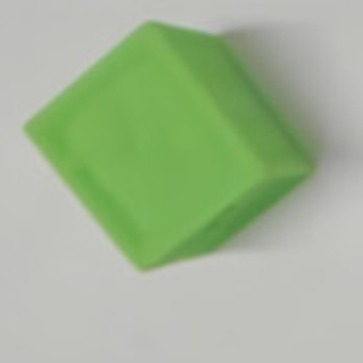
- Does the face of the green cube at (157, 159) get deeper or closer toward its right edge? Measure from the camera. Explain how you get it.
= Normal (right, down, forward): [-0.38, 0.05, -0.92]
Result: closer
